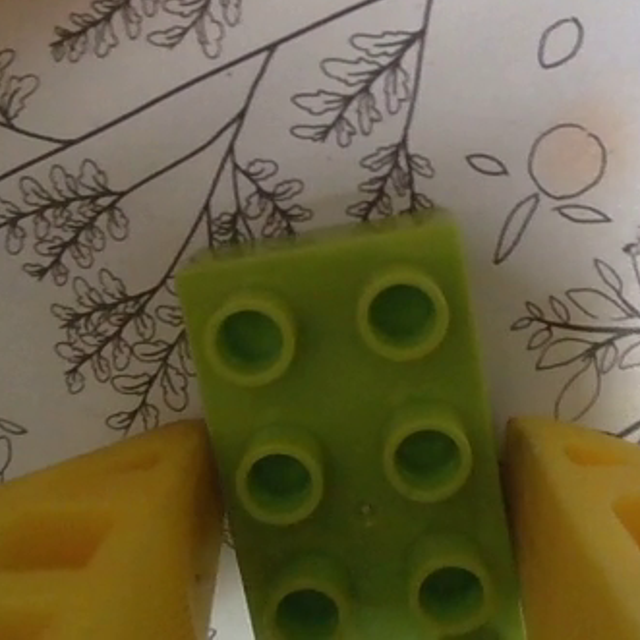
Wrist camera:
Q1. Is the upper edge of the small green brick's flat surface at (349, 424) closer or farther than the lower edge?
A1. closer

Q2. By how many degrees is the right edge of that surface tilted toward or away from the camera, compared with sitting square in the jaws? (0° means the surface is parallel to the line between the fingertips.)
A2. 0 degrees

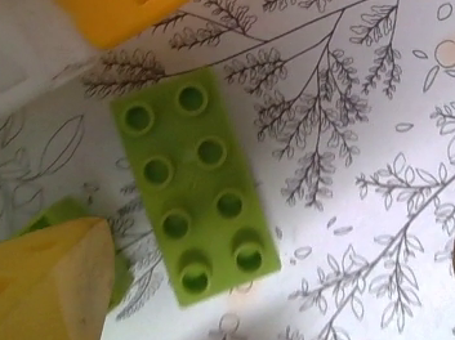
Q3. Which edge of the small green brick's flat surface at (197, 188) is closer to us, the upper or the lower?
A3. upper

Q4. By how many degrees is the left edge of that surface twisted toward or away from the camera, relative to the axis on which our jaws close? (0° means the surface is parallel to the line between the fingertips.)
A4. toward by 5 degrees

